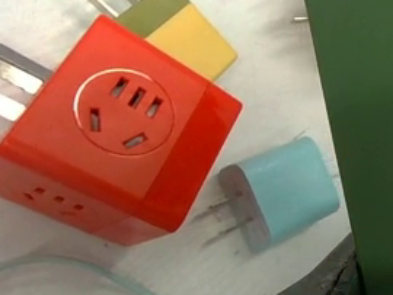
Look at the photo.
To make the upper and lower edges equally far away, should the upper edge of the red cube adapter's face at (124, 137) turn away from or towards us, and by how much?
turn it 14 deg towards us
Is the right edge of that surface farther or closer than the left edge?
farther
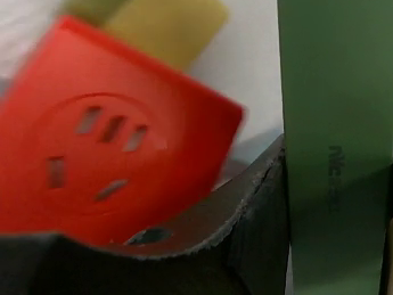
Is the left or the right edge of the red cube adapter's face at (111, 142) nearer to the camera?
the left edge
